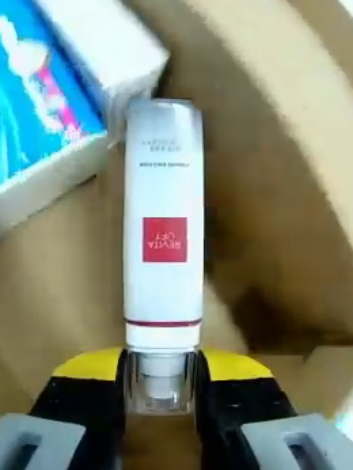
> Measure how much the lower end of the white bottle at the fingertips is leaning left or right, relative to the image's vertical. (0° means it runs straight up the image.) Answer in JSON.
{"direction": "none", "degrees": 0}
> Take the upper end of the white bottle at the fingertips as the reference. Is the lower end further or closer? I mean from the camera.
Further.
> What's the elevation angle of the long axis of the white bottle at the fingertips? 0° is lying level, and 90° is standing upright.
9°.
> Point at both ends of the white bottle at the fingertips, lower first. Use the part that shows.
(161, 413) and (162, 99)
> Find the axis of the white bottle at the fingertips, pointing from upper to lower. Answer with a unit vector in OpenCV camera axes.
[0.00, 1.00, 0.07]
